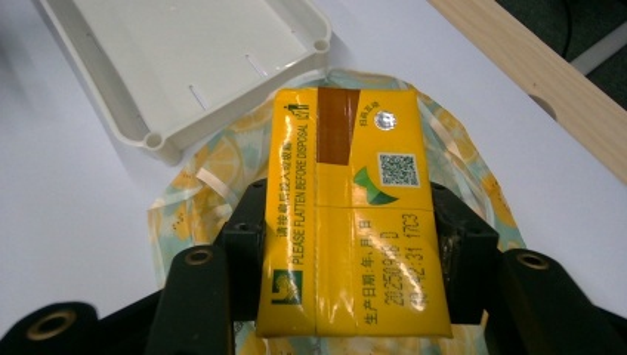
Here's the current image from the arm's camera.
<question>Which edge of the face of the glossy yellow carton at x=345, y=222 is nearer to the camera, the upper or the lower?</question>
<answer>the lower edge</answer>
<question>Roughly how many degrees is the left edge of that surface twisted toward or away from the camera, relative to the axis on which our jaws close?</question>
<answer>away from the camera by 1 degree</answer>
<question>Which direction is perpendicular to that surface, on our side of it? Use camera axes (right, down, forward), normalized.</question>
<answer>x=0.00, y=-0.40, z=-0.92</answer>
